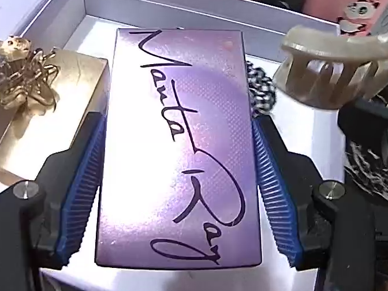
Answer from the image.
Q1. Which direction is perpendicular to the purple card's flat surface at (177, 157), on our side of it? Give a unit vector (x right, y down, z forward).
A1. x=0.10, y=-0.31, z=-0.95

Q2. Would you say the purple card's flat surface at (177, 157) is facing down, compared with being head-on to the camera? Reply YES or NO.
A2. NO

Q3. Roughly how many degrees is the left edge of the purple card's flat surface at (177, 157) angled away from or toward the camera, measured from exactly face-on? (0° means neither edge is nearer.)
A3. toward by 4°

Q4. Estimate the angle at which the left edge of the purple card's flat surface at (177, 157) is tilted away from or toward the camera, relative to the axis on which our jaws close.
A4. toward by 2°

